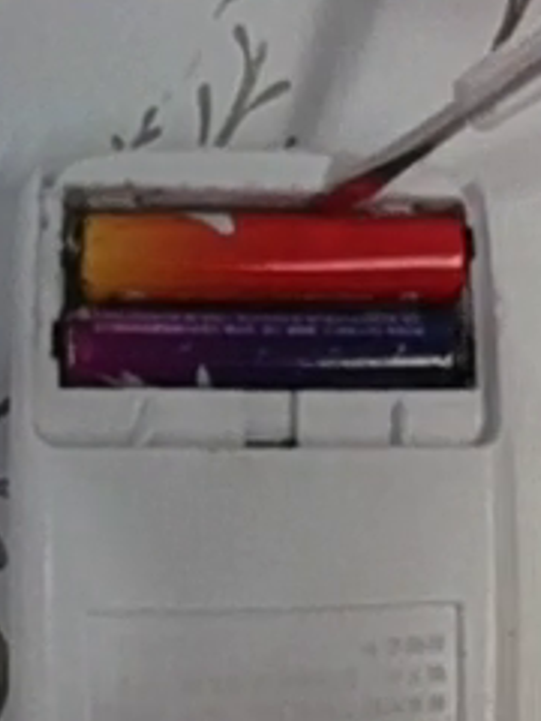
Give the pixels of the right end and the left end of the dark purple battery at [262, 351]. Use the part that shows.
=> [467, 349] and [58, 351]
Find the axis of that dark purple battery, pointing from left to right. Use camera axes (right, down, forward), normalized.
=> x=0.99, y=-0.01, z=0.13
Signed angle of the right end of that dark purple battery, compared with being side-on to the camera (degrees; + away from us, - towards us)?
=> 7
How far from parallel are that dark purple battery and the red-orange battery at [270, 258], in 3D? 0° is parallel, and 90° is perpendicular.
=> 2°
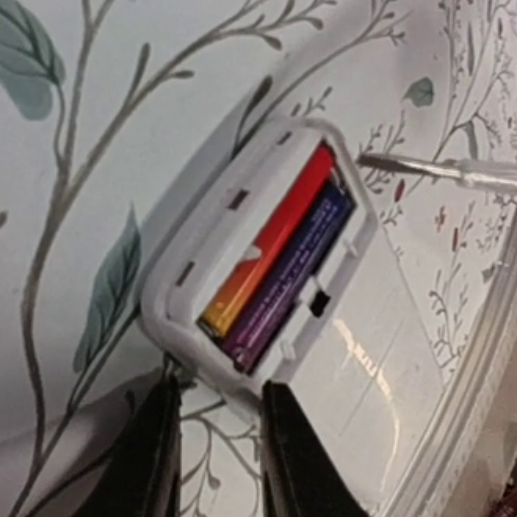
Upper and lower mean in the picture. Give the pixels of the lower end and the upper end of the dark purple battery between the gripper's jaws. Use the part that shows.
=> [232, 366] and [341, 188]
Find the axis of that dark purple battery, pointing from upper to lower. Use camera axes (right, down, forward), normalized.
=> x=-0.51, y=0.79, z=-0.35
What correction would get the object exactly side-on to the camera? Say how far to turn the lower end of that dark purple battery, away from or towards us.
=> Turn it 21° away from us
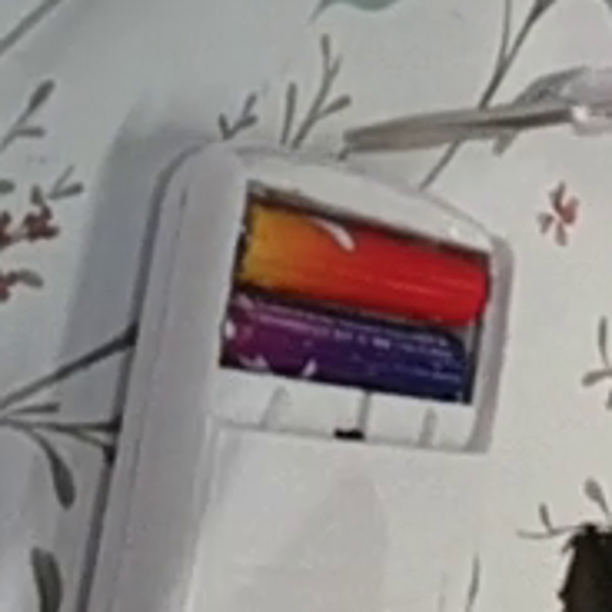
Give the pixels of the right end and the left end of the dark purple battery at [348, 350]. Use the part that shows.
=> [474, 374] and [223, 324]
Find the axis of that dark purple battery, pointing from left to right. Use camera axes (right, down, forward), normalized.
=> x=0.74, y=0.18, z=0.65
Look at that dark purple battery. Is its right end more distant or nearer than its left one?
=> More distant
